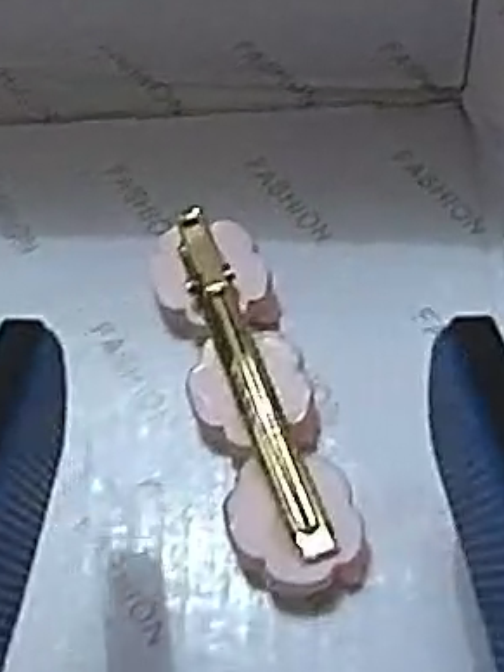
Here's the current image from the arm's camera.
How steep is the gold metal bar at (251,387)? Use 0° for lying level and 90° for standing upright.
3°.
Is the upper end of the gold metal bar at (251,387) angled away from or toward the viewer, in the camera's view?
Away.
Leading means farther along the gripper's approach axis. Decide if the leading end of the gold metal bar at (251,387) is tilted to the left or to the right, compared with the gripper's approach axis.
Left.
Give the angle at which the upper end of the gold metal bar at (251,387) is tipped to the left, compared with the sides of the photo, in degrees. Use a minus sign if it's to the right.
22
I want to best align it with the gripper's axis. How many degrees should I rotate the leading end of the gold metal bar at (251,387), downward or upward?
Turn it down by 33°.
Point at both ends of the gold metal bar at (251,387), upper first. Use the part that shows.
(181,212) and (322,560)
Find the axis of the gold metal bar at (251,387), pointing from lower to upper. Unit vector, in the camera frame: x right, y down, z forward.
x=-0.34, y=-0.83, z=0.45
